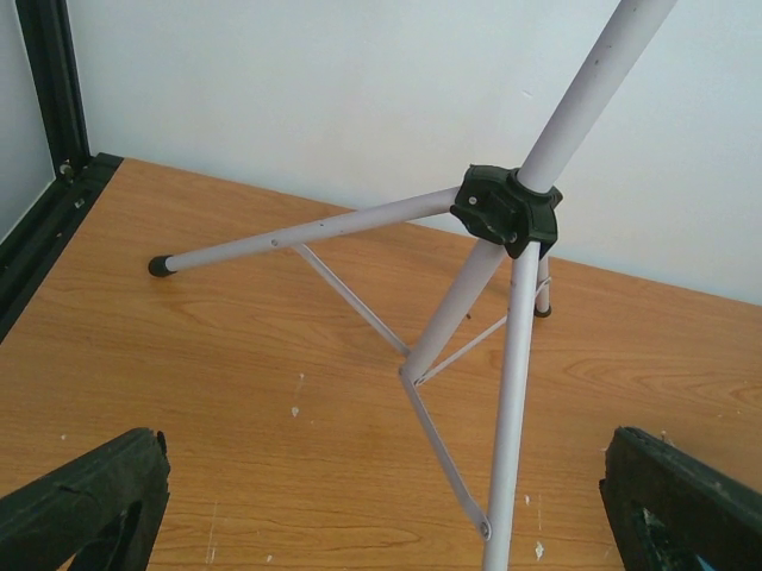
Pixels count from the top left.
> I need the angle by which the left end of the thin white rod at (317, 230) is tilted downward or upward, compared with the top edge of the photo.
down by 13°
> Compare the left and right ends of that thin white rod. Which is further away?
left
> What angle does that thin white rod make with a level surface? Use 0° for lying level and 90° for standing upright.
44°
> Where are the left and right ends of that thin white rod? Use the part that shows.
(166, 266) and (461, 198)
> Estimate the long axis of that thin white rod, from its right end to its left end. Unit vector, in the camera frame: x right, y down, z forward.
x=-0.82, y=0.10, z=0.56
